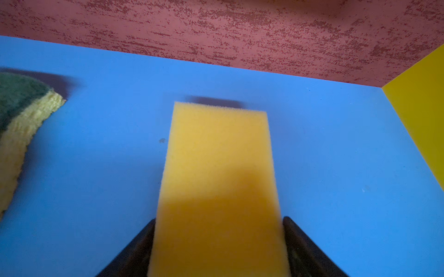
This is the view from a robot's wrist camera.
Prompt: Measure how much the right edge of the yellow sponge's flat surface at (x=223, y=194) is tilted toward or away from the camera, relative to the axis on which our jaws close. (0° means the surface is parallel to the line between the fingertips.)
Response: away by 9 degrees

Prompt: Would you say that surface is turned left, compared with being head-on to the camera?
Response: no

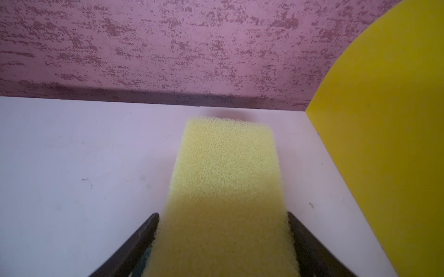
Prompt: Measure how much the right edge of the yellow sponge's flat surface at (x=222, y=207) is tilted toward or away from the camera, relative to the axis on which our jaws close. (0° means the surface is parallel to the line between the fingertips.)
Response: away by 4 degrees

